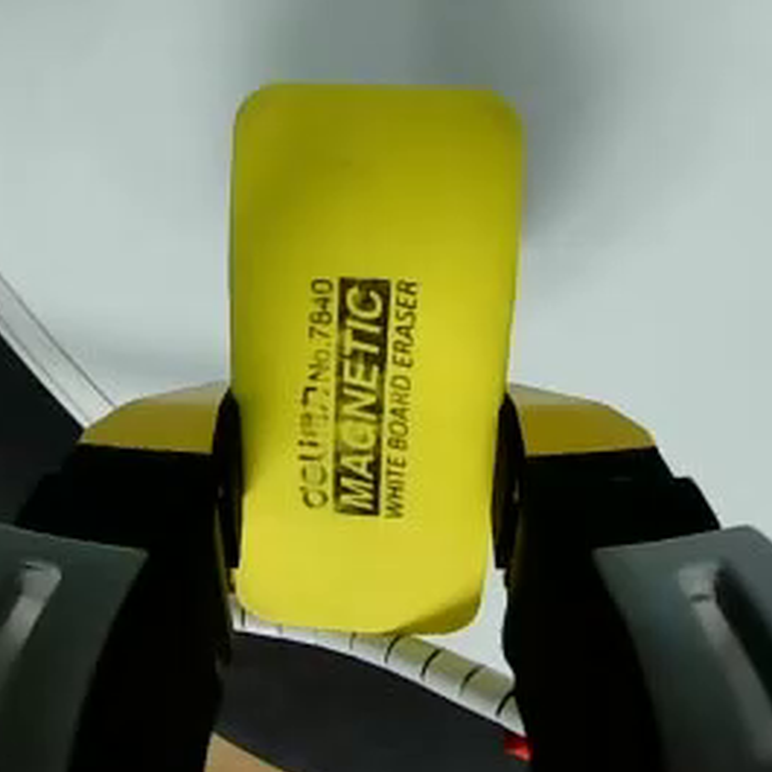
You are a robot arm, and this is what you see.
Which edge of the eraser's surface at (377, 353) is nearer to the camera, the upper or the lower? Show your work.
Normal (right, down, forward): (-0.01, 0.35, -0.94)
Result: the upper edge
